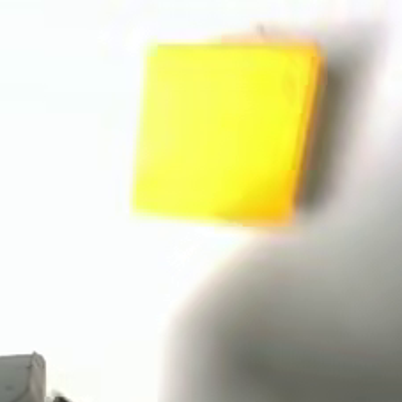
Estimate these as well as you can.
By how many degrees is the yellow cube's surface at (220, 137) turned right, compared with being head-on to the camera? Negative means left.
-5
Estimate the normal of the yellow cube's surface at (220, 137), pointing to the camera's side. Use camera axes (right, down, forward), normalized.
(-0.12, 0.05, -0.99)
